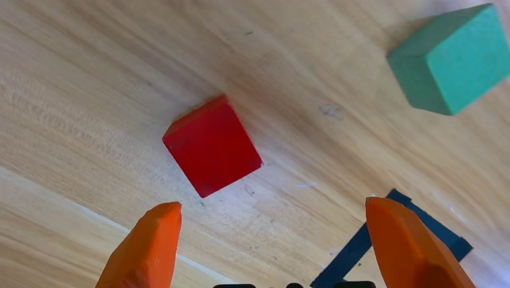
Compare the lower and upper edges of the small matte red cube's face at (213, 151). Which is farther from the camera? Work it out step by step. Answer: Normal (right, down, forward): [0.10, 0.22, -0.97]
Result: the lower edge
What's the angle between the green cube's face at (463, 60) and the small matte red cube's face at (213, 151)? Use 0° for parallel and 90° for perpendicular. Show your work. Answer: Normal (right, down, forward): [0.11, 0.22, -0.97]
Other normal: [0.10, 0.22, -0.97]
Result: 0 deg
